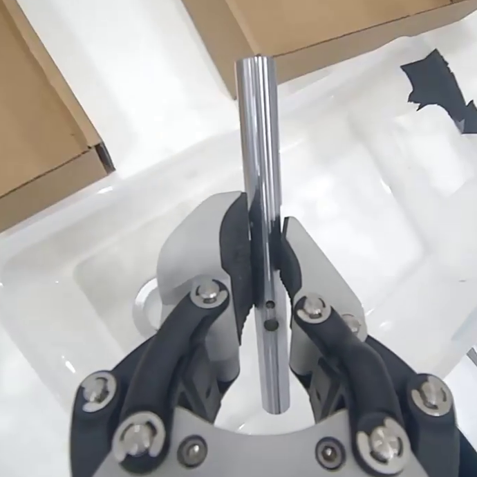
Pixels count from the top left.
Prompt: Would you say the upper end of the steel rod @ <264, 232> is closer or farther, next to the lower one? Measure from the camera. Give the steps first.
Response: Ends: upper <255, 55>; lower <273, 414>
Axis, lower to upper (right, down, forward): [-0.07, -0.97, -0.25]
Result: Closer.

